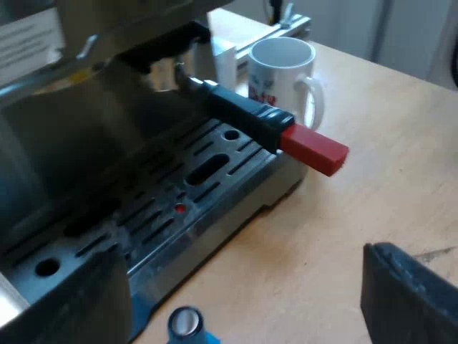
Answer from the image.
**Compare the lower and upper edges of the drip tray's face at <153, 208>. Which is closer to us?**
lower

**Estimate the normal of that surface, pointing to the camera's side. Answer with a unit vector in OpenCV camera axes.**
(-0.01, -0.74, -0.67)

